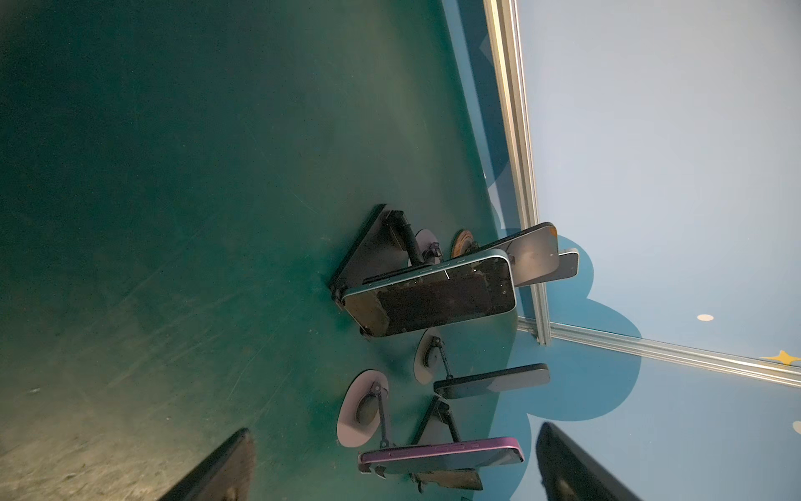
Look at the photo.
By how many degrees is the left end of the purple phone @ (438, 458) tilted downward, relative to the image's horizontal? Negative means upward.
6
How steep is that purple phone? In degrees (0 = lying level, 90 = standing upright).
62°
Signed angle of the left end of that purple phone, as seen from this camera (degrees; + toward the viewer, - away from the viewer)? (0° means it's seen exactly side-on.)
-18
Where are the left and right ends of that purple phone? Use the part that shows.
(358, 466) and (521, 449)
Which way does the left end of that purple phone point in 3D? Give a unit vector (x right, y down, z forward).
[-0.91, 0.30, 0.27]
